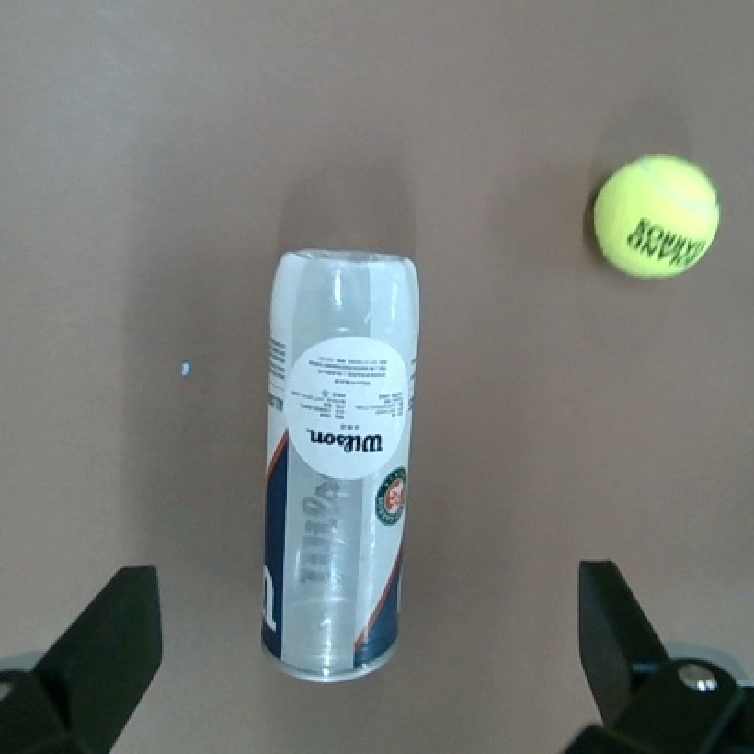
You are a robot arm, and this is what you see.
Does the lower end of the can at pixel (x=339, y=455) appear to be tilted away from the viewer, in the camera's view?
Yes
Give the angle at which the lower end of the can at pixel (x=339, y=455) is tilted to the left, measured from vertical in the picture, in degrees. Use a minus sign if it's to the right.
3
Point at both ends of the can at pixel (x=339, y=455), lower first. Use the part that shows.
(x=325, y=681) and (x=351, y=251)
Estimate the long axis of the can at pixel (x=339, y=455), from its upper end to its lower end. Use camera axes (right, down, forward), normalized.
(-0.06, 0.97, 0.22)
